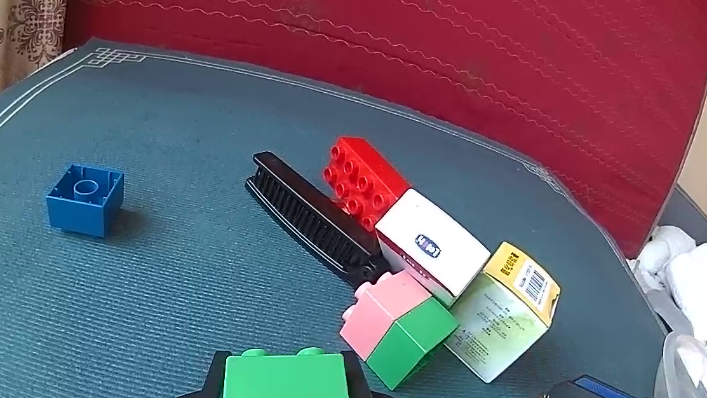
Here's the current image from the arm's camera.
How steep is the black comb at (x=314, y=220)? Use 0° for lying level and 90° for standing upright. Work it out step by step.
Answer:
Ends: left (x=249, y=160); right (x=378, y=280)
Axis, right to left (right, down, forward): x=-0.70, y=-0.59, z=0.41
Up: x=0.36, y=-0.80, z=-0.48
Result: 2°
